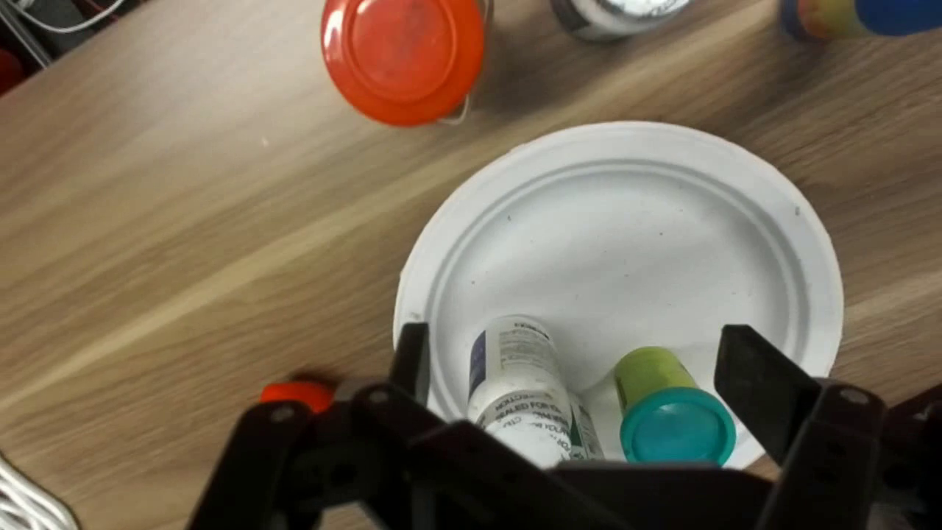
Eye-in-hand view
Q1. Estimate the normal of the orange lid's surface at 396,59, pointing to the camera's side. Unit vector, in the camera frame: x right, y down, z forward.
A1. x=-0.05, y=0.35, z=-0.94

